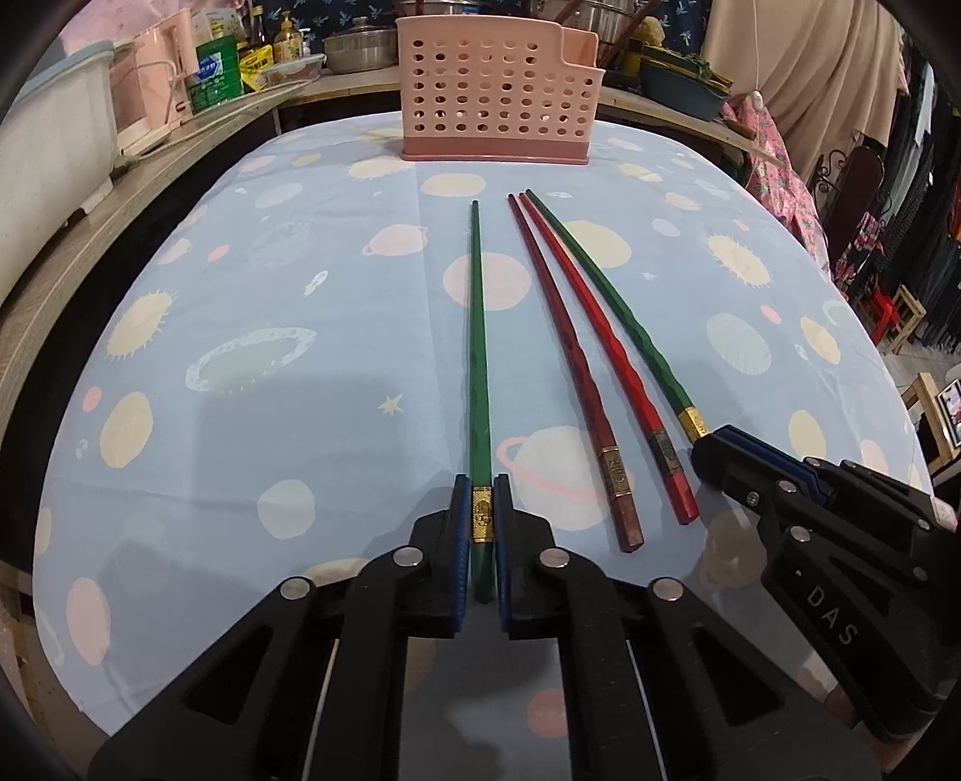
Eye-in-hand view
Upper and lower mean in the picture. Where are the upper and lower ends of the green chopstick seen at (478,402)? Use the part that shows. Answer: (474,200) and (483,602)
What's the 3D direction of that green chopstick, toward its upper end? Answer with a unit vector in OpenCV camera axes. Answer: [-0.02, -0.83, 0.56]
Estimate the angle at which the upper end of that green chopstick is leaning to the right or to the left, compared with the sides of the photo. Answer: To the left by 1 degree
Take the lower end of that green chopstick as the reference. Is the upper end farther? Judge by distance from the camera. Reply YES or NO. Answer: YES
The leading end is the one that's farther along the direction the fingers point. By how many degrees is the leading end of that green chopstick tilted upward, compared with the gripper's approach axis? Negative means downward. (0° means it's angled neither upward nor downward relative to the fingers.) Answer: 40
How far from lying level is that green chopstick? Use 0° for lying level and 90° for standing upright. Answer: 1 degree
